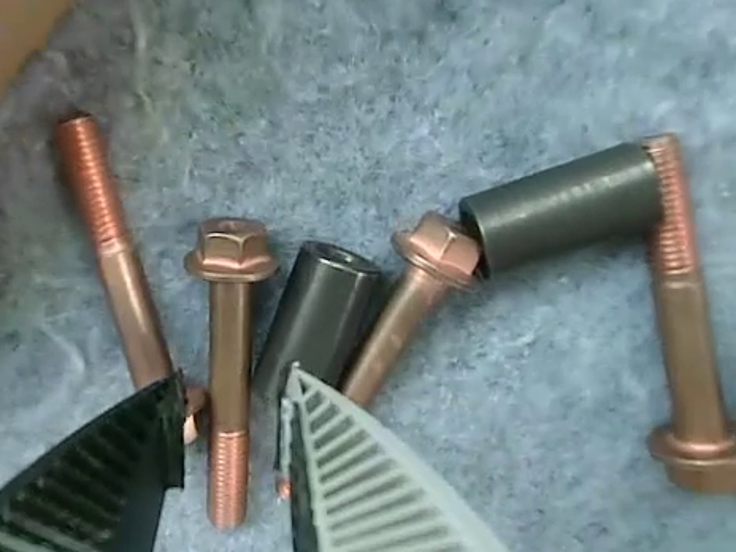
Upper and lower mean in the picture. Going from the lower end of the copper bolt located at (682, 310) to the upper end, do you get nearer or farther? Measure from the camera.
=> Nearer
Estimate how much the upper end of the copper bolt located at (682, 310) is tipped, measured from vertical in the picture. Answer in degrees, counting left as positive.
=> 4
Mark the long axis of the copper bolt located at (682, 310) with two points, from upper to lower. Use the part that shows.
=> (669, 134) and (694, 490)
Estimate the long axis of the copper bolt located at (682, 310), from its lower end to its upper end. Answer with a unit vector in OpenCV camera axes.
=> [-0.15, -0.97, -0.21]
